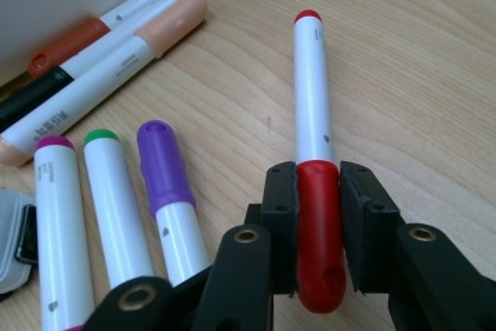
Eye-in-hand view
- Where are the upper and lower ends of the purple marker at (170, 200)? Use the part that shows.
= (150, 121) and (191, 279)
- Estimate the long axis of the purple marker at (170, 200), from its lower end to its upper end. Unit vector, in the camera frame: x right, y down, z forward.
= (-0.33, -0.83, 0.46)
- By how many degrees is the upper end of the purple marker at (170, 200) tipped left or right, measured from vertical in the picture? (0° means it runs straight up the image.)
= 15° left
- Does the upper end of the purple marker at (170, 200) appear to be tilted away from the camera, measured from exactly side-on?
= Yes
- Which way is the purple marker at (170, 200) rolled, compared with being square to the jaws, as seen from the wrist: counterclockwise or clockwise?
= Counterclockwise
